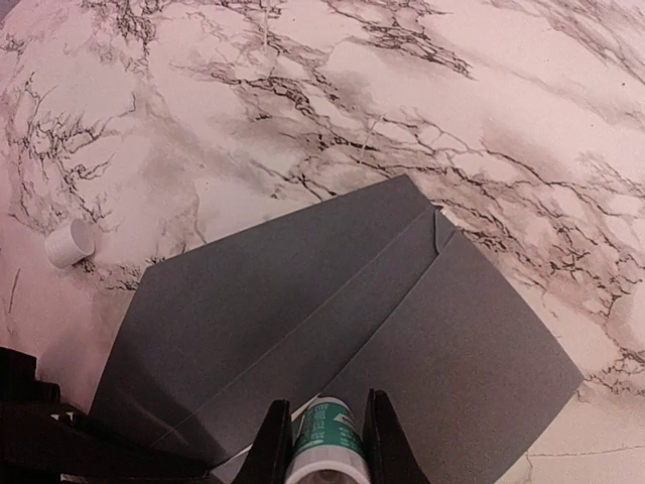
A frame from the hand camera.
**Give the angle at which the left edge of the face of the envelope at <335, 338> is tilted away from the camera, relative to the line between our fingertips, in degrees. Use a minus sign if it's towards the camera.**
6

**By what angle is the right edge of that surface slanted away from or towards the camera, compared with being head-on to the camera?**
3 degrees towards the camera

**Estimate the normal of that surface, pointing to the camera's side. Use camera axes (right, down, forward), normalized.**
x=-0.08, y=-0.27, z=-0.96

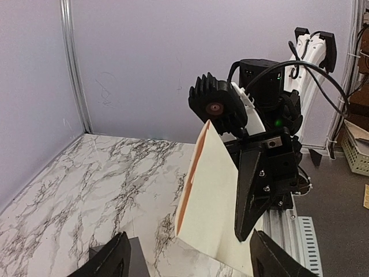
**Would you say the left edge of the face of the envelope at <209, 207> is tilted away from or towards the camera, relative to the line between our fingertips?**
towards the camera

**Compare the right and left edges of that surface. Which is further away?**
the right edge

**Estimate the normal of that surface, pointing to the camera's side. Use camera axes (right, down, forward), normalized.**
x=0.79, y=-0.21, z=-0.58

